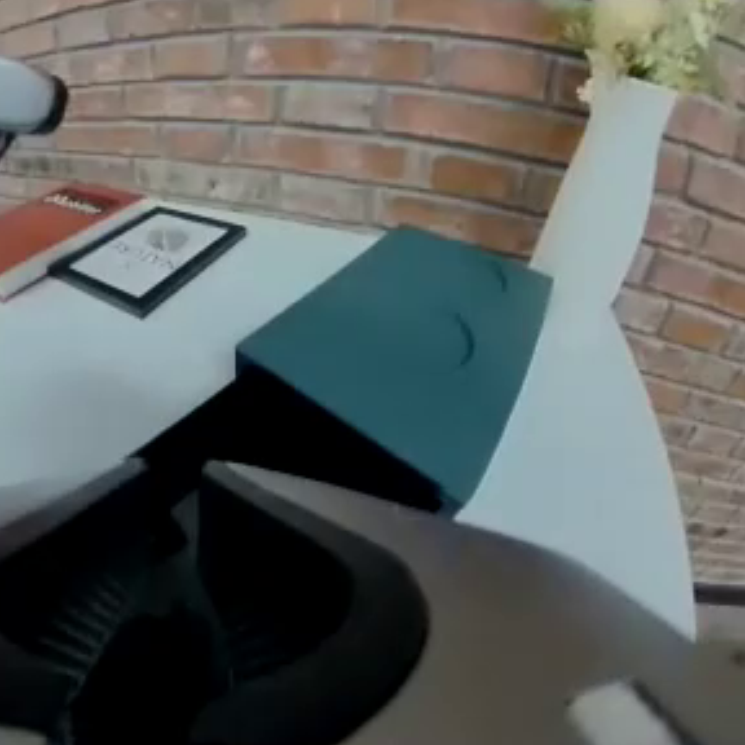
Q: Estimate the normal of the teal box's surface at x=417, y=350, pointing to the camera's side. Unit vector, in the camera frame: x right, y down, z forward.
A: [0.22, -0.68, -0.70]
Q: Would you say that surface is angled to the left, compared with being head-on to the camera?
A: no
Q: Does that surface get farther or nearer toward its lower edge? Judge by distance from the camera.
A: nearer
